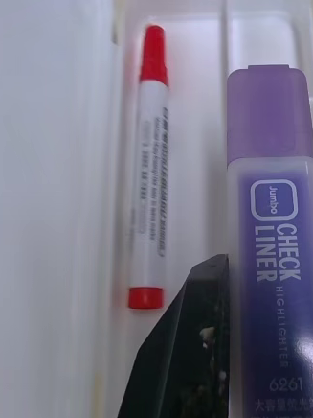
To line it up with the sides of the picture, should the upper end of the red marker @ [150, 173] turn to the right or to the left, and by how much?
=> turn it 1 degree to the left
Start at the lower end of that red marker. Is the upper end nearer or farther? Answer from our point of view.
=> farther
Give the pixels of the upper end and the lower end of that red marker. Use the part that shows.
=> [154, 25] and [147, 308]
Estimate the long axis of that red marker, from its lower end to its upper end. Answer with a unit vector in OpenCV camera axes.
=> x=0.02, y=-0.96, z=0.28
